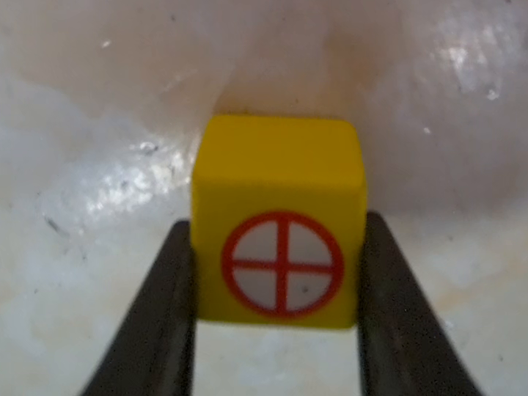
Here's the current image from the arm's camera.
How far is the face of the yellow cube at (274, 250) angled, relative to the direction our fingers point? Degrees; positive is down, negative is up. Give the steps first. Normal (right, down, forward): x=-0.06, y=0.50, z=-0.86
Fingers: x=-0.01, y=-0.77, z=0.64
Result: -20
